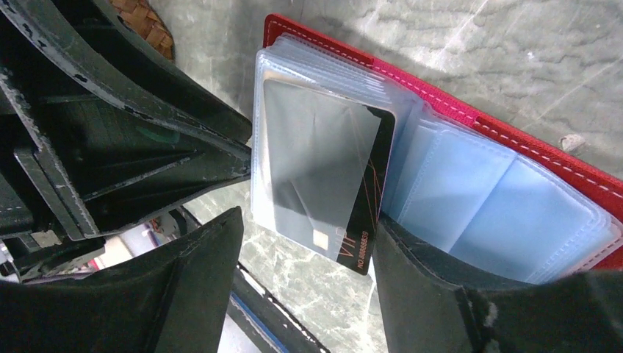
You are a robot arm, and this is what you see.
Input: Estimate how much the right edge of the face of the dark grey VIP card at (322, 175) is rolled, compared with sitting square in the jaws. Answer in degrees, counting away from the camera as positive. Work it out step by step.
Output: Normal (right, down, forward): (-0.53, 0.46, -0.71)
Line between the fingertips: (1.00, 0.00, -0.02)
Result: -31
